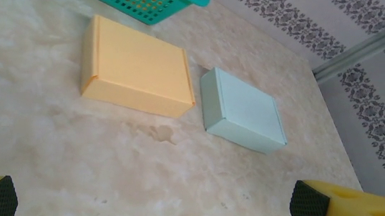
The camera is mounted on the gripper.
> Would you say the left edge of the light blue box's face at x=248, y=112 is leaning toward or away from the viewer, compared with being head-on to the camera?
Toward
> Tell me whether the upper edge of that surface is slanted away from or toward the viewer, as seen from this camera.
Away
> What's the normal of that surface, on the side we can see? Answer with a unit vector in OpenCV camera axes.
x=0.64, y=-0.45, z=-0.62
